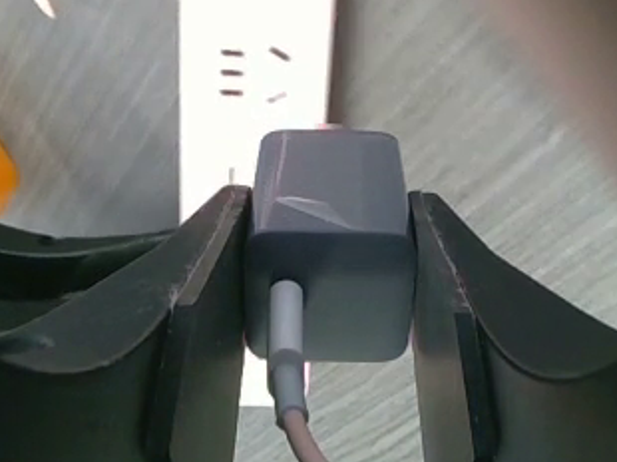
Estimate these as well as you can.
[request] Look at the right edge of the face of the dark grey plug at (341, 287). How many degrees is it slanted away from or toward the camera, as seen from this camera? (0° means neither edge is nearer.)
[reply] Away by 4°.
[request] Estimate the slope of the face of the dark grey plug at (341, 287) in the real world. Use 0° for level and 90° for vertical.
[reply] 37°.
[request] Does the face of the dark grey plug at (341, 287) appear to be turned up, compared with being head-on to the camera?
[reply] No.
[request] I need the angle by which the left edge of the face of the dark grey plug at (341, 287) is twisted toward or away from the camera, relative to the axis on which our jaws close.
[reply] Toward by 4°.
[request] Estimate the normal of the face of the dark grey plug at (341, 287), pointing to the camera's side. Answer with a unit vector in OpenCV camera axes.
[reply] [0.02, 0.54, -0.84]
